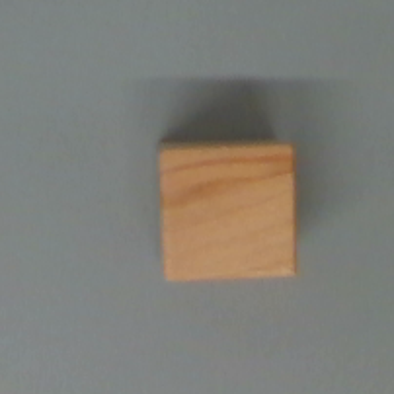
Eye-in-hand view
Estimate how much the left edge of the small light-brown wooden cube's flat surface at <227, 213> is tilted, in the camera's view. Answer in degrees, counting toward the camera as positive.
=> 5
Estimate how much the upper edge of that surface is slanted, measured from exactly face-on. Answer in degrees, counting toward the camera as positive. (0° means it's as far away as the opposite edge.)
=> 7
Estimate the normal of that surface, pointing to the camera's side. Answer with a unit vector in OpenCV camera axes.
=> (0.06, 0.11, -0.99)
